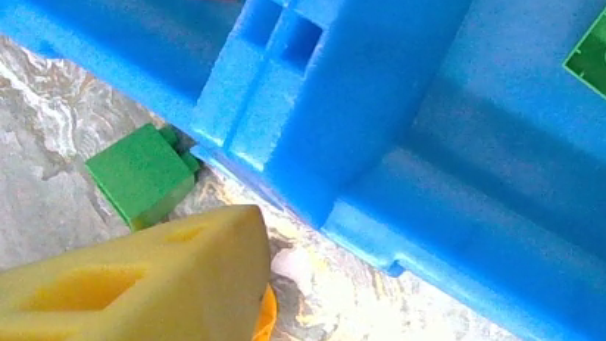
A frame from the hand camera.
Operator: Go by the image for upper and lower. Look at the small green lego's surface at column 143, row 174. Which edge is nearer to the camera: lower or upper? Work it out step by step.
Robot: Normal (right, down, forward): (0.14, -0.31, -0.94)
Result: The lower edge
